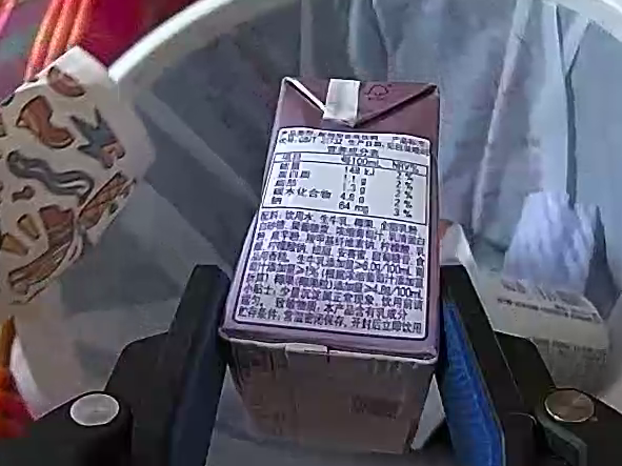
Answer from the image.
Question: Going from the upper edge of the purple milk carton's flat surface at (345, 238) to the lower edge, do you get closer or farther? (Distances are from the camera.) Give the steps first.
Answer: Normal (right, down, forward): x=-0.03, y=-0.59, z=-0.81
Result: closer

